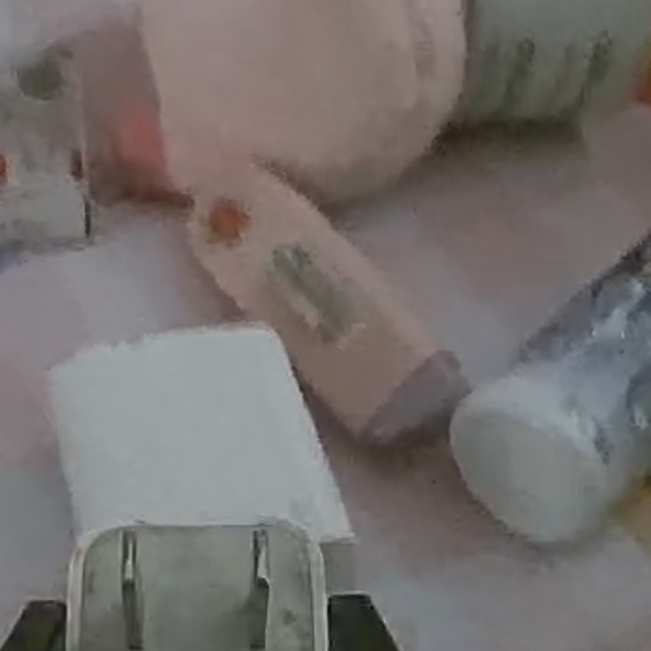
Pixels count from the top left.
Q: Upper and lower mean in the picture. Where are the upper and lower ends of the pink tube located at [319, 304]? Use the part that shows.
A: [205, 176] and [432, 432]
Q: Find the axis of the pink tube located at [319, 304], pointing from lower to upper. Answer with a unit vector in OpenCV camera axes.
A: x=-0.56, y=-0.64, z=0.53
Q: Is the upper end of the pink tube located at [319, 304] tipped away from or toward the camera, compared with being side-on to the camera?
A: away
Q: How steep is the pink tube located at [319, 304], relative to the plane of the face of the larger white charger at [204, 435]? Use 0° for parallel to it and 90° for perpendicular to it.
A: 1°
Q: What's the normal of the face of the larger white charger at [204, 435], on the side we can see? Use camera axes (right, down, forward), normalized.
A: x=0.09, y=-0.70, z=-0.71
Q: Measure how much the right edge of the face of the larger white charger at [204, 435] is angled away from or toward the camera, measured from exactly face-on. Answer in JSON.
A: {"direction": "away", "degrees": 2}
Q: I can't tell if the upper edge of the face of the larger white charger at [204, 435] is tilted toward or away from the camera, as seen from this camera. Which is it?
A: away
